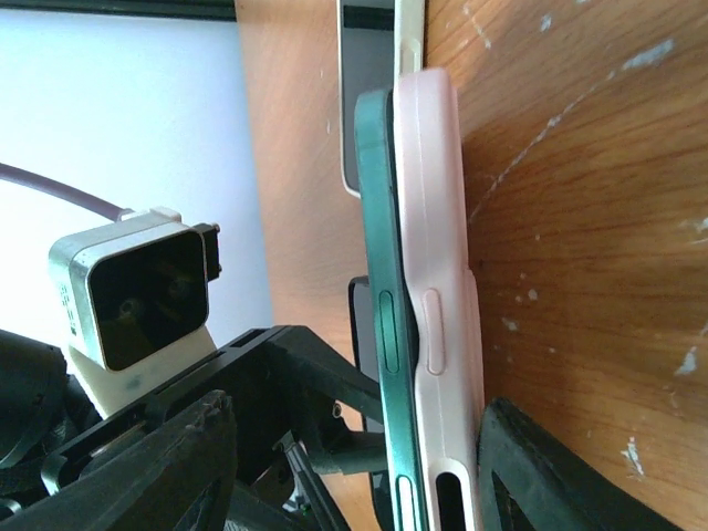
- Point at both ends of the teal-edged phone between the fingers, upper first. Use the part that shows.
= column 372, row 91 and column 411, row 530
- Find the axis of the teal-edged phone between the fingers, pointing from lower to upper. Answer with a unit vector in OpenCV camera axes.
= x=-0.10, y=-0.99, z=-0.08
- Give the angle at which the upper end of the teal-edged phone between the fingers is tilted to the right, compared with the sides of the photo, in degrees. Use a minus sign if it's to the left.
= -5
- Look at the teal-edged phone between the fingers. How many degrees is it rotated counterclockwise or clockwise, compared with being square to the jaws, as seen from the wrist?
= counterclockwise by 5 degrees
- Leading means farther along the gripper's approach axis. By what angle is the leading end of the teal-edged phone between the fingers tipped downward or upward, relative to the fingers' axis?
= upward by 67 degrees
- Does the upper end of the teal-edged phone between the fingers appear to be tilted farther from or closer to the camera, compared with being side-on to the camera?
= closer to the camera
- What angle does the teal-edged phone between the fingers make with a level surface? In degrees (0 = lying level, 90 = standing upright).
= 0 degrees
